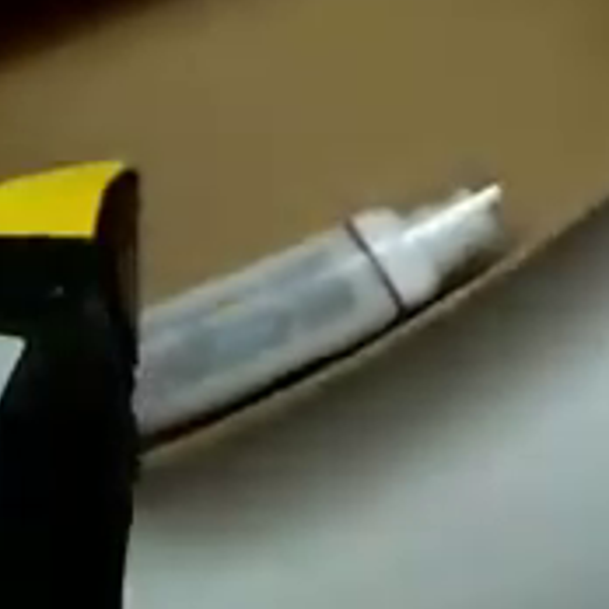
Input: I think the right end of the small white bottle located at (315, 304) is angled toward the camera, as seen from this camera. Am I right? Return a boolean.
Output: False
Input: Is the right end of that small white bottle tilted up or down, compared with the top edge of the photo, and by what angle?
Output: 25° up.
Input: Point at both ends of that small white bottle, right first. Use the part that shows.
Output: (508, 201) and (115, 387)
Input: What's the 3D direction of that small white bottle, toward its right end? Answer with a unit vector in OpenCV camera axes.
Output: x=0.88, y=-0.46, z=0.13
